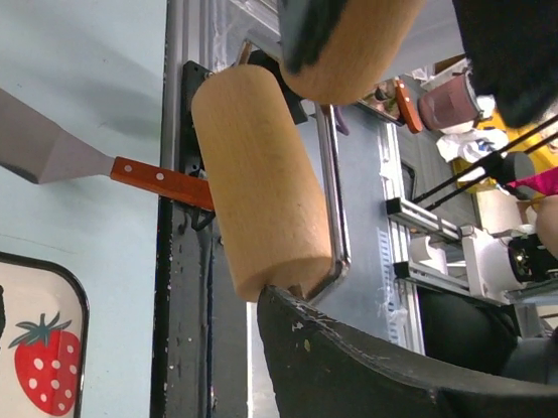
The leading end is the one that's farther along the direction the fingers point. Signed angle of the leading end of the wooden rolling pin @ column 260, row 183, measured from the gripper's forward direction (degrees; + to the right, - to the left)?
-6

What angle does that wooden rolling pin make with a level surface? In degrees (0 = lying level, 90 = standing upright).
14 deg

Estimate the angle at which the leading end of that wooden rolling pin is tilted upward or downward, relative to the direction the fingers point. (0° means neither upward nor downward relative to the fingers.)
12 deg up

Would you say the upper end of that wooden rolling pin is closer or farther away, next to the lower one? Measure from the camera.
Farther away

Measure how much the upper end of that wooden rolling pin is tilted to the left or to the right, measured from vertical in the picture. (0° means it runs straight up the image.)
16 deg left

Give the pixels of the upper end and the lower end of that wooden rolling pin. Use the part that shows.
column 227, row 68 and column 292, row 296

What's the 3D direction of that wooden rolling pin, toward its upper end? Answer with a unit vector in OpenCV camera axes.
[-0.25, -0.84, 0.47]

